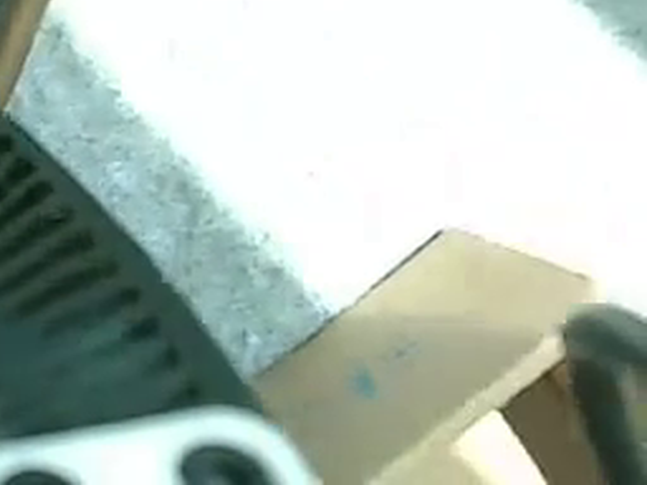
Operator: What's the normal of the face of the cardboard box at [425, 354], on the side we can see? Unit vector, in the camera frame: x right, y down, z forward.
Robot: (-0.48, -0.76, -0.45)
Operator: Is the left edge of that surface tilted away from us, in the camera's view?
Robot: Yes.
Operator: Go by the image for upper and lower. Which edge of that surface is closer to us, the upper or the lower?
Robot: Lower.
